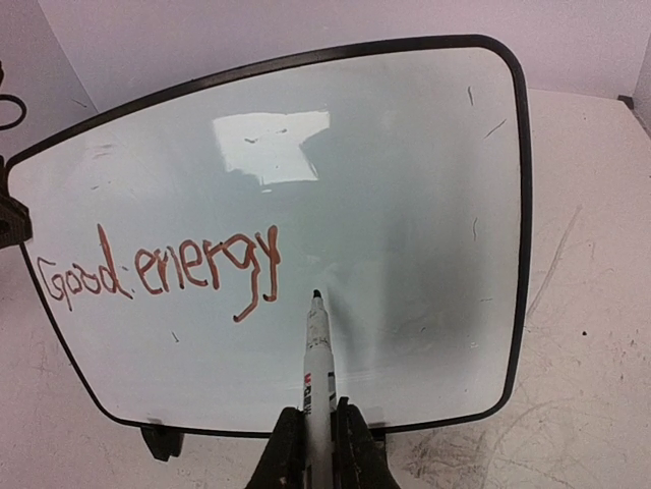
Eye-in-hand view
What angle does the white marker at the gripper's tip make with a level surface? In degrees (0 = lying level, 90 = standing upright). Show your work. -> Ends: upper (318, 290); lower (319, 488)
Axis, lower to upper (right, down, forward): x=-0.02, y=-0.33, z=0.94
Up: x=-0.18, y=-0.61, z=-0.77
Result: 32°.
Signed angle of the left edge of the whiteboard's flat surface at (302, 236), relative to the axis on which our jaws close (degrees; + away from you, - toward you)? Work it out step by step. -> Normal (right, down, forward): x=-0.08, y=0.34, z=-0.94
Line between the fingertips: x=1.00, y=-0.01, z=0.02
Result: 6
